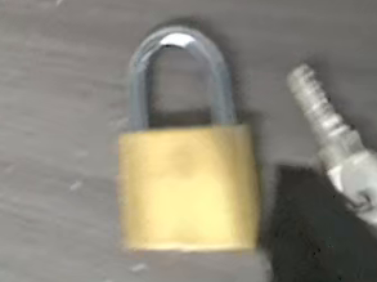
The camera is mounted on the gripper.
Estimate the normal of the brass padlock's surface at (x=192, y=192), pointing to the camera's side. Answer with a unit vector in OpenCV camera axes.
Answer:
x=-0.24, y=-0.09, z=-0.97
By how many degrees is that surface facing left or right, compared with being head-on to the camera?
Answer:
14 deg left.
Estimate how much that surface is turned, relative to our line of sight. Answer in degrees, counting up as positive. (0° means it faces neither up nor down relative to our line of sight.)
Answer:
3
